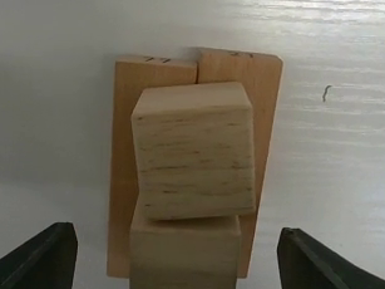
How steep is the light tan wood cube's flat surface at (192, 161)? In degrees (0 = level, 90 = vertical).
2 degrees
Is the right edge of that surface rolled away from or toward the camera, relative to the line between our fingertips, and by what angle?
Toward the camera by 1 degree
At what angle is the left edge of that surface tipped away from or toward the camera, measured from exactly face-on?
Toward the camera by 1 degree
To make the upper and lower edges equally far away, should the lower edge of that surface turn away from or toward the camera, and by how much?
Turn it toward the camera by 18 degrees
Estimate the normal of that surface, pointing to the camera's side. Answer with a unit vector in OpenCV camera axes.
[0.02, 0.27, -0.96]
